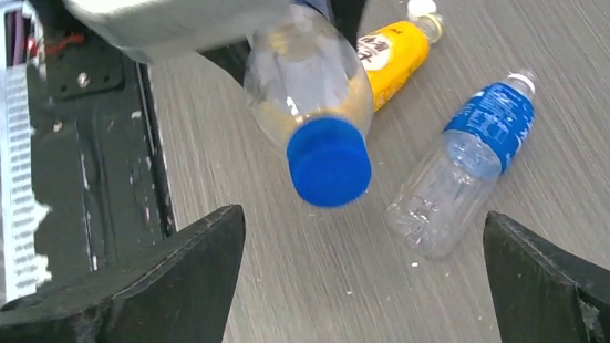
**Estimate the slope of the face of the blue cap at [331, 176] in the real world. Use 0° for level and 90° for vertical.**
53°.

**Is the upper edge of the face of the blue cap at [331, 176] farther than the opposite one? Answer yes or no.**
No.

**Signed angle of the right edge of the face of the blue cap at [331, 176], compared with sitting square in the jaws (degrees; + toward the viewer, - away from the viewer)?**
-11

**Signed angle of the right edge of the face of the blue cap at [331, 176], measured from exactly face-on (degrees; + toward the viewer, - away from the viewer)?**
-8

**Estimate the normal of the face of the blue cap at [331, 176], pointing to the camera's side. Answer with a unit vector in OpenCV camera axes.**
[0.07, 0.47, -0.88]

